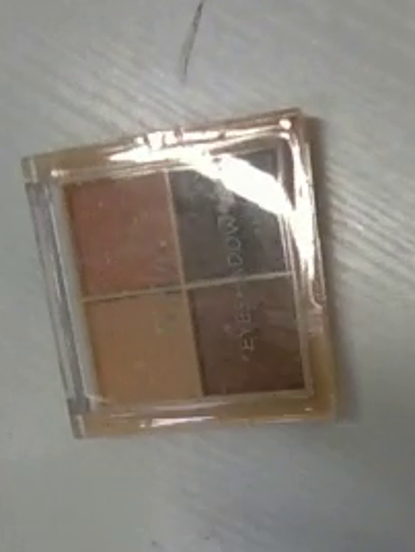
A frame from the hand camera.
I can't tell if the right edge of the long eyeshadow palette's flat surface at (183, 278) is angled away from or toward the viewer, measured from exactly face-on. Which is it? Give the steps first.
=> Normal (right, down, forward): (-0.35, 0.03, -0.94)
Result: toward
